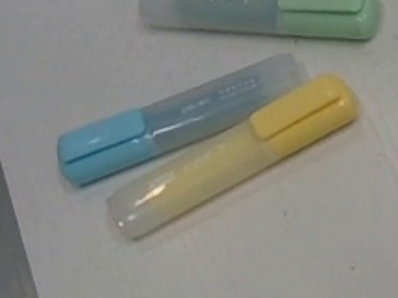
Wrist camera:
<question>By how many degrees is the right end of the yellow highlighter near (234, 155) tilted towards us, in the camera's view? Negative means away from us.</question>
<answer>6</answer>
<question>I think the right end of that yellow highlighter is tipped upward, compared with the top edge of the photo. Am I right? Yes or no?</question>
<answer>yes</answer>
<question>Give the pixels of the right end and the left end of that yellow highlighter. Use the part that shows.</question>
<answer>(350, 89) and (115, 223)</answer>
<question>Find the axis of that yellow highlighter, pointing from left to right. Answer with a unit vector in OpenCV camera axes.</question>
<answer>x=0.85, y=-0.51, z=-0.14</answer>
